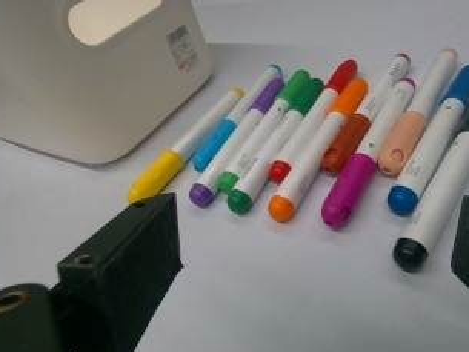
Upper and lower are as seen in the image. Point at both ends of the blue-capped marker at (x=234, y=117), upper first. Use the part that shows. (x=276, y=64) and (x=194, y=168)
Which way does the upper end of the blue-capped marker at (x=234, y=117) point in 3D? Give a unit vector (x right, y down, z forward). (0.47, -0.70, 0.53)
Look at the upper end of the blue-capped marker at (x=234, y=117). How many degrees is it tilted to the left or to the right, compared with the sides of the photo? to the right by 38°
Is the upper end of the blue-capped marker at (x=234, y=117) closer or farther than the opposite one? farther
